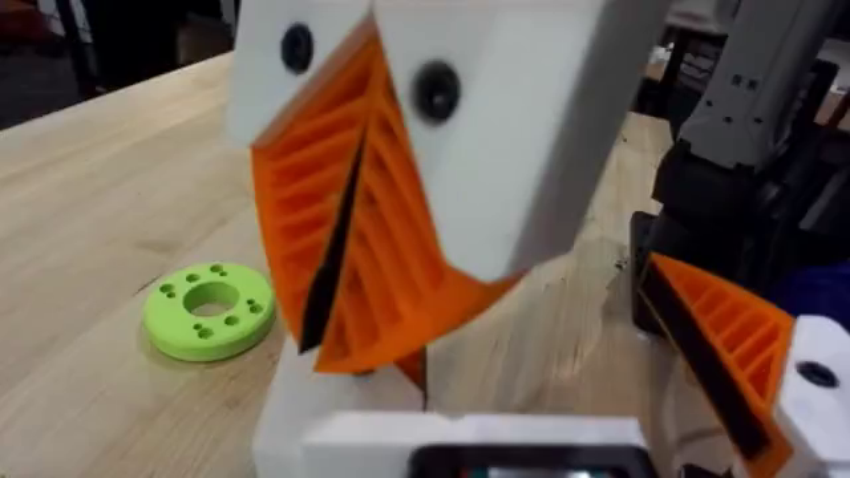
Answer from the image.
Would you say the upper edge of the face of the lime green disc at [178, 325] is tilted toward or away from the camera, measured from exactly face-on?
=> Away.
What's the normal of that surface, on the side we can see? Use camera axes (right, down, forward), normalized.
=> x=0.14, y=-0.80, z=-0.58
